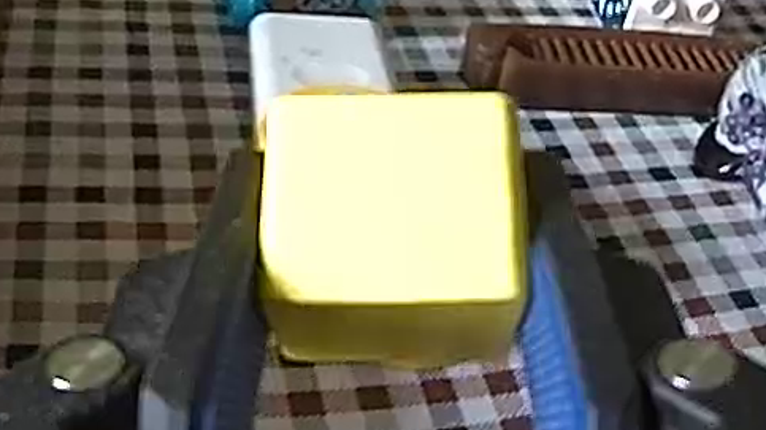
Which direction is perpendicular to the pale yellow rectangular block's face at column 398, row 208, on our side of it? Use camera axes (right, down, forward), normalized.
x=-0.03, y=-0.38, z=-0.93
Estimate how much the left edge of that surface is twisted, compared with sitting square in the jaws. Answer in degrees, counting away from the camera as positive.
2
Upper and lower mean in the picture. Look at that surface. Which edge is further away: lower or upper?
Upper.
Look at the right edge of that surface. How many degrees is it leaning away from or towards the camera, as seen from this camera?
1 degree towards.
